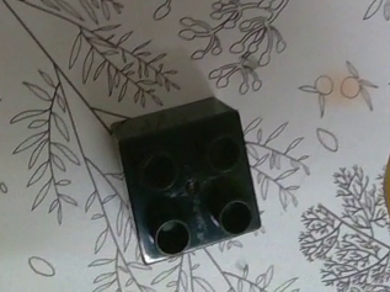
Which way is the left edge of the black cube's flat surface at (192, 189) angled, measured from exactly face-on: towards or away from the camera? towards
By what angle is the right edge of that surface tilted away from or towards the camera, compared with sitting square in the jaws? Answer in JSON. {"direction": "away", "degrees": 14}
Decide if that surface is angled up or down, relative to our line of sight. down
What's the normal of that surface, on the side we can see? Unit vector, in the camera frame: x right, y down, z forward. (0.29, 0.29, -0.91)
